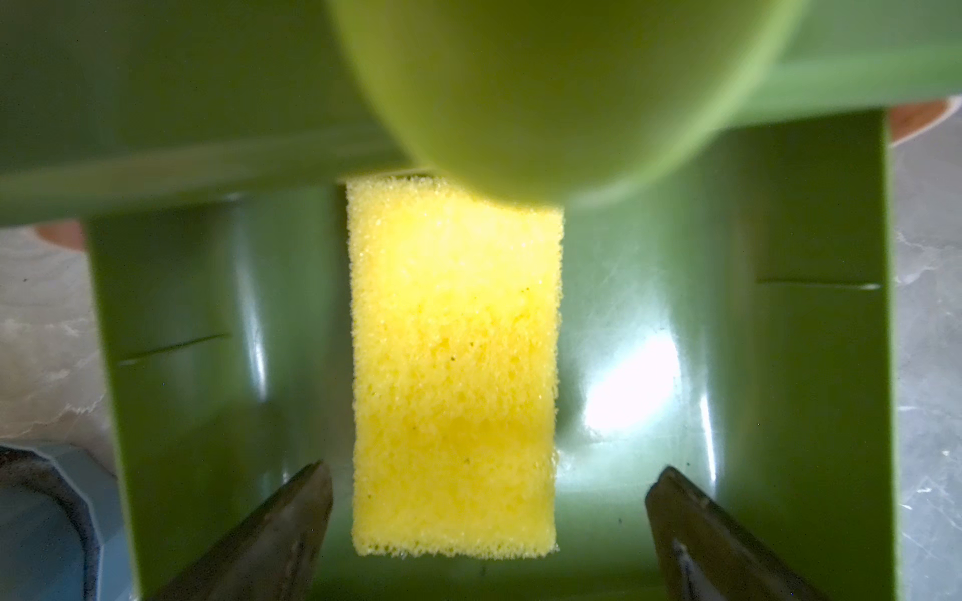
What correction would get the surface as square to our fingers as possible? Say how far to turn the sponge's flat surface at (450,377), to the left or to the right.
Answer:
turn it to the right by 3 deg
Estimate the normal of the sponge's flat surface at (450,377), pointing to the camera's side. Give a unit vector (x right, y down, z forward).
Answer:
(-0.05, 0.01, -1.00)
